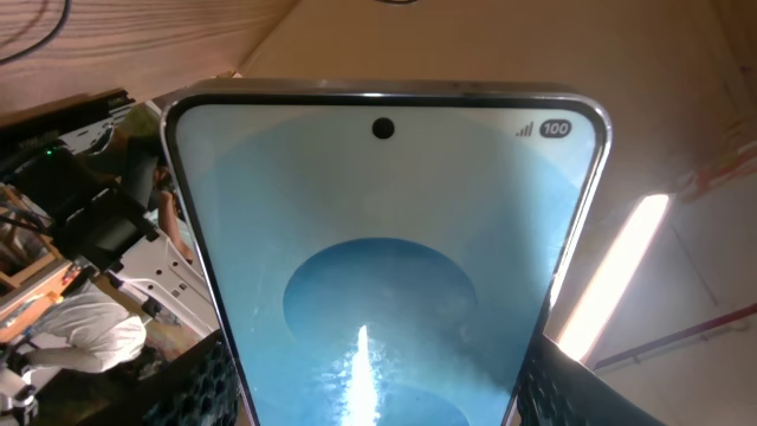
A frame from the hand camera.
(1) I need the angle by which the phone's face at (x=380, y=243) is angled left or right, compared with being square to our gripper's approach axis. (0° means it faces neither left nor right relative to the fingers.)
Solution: left by 2°
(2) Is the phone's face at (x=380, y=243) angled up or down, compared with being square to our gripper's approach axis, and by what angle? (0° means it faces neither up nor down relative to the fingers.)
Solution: down by 4°
